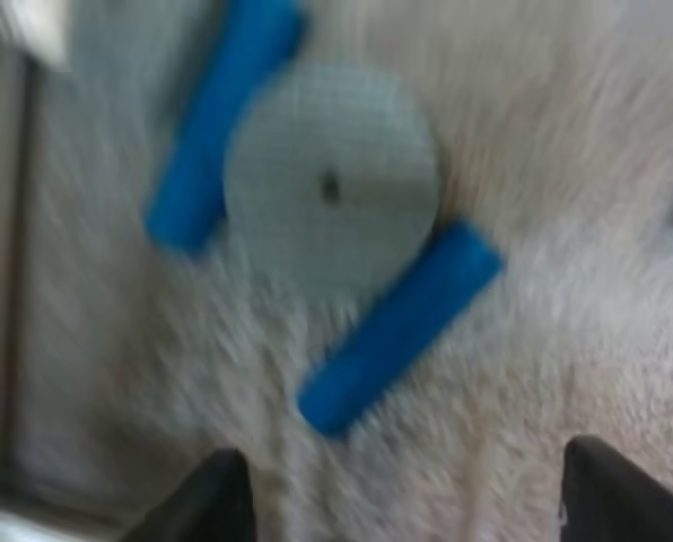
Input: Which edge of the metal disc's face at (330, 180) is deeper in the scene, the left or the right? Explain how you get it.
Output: Normal (right, down, forward): [-0.21, 0.22, -0.95]
Result: left
